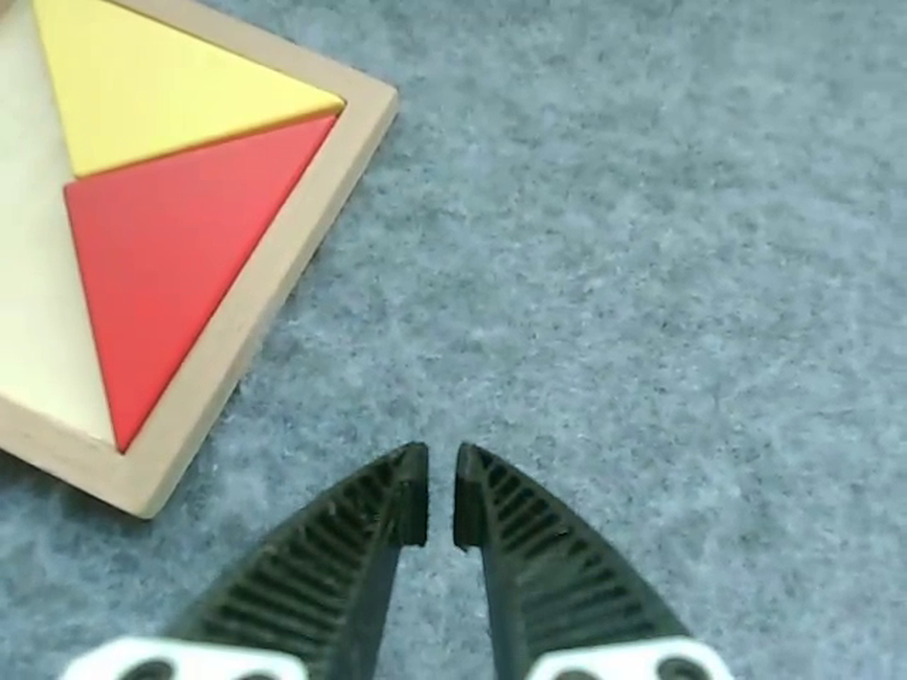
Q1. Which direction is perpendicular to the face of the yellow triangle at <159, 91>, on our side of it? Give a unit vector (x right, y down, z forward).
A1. x=0.04, y=-0.31, z=-0.95

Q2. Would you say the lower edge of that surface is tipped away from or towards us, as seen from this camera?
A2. Towards.

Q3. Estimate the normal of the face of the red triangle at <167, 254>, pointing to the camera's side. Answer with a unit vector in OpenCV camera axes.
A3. x=0.04, y=-0.29, z=-0.96

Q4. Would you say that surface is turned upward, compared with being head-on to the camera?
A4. Yes.

